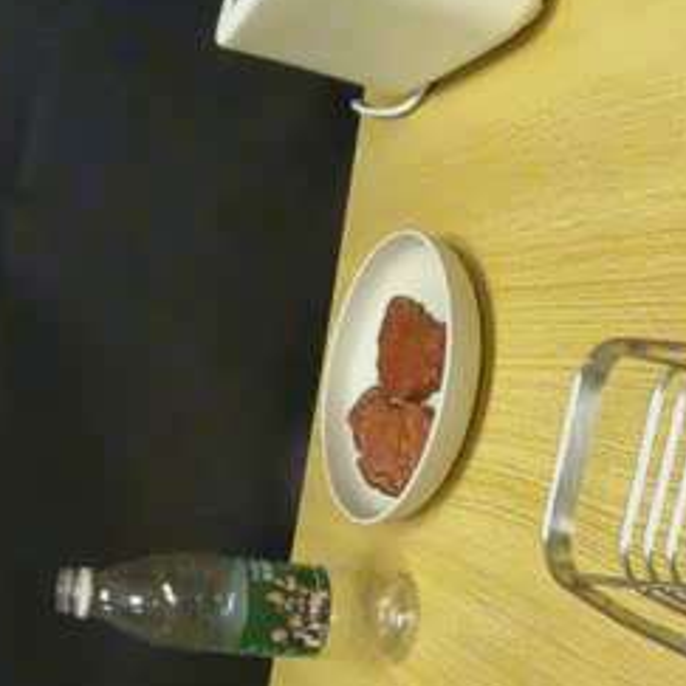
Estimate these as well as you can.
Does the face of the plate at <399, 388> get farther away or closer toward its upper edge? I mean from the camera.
farther away

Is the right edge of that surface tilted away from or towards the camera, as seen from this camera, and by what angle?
towards by 64 deg

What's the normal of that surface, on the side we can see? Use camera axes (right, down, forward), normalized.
x=-0.91, y=-0.18, z=-0.37

